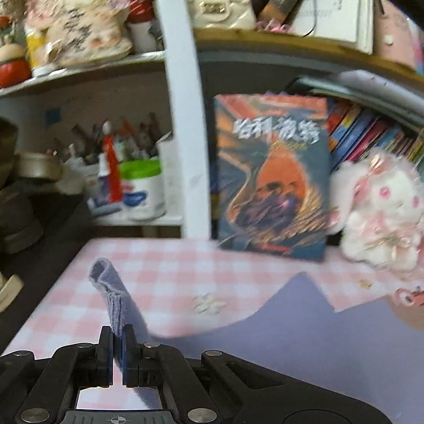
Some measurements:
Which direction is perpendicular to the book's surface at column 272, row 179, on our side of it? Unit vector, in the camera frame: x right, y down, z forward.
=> x=-0.22, y=0.13, z=-0.97
